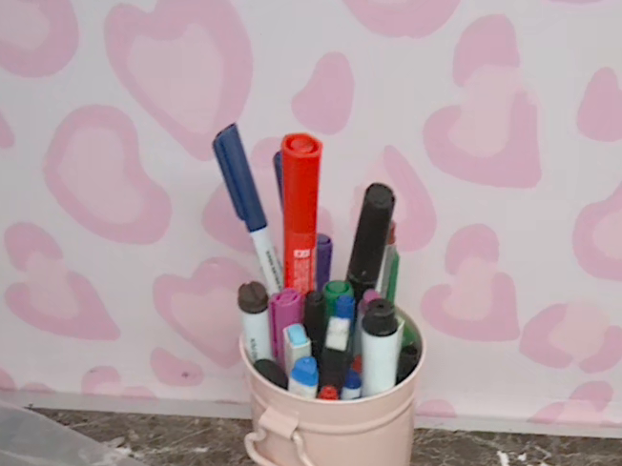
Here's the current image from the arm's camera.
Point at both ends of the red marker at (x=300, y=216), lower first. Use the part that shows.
(x=300, y=292) and (x=300, y=132)

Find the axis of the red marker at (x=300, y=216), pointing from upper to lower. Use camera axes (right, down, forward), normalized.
[-0.04, 0.86, 0.51]

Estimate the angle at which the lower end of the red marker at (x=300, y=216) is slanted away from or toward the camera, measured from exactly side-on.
away from the camera by 30 degrees

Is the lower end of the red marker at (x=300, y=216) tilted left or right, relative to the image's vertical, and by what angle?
0 degrees

